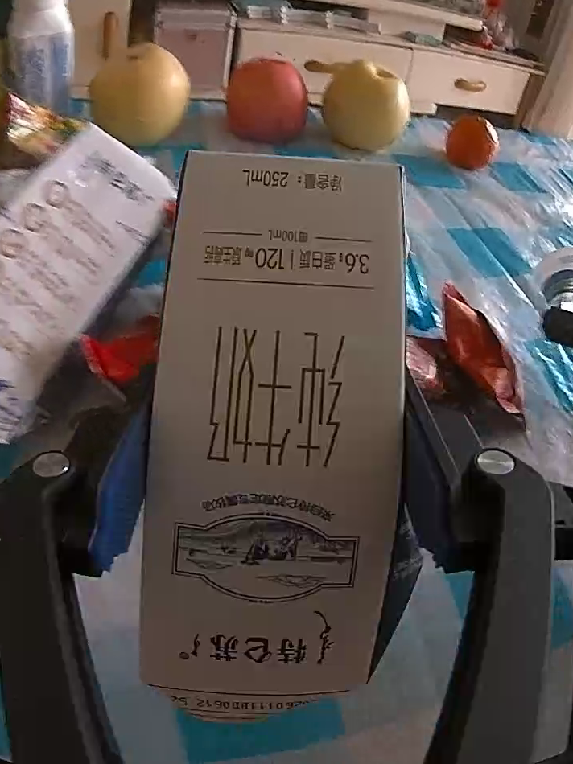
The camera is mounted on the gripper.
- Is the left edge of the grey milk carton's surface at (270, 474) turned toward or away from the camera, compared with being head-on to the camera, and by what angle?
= Toward by 1°.
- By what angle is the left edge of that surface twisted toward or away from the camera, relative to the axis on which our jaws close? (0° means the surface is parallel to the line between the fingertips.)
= Toward by 1°.
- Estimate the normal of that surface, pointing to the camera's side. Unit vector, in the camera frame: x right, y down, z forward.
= x=0.06, y=-0.06, z=-1.00
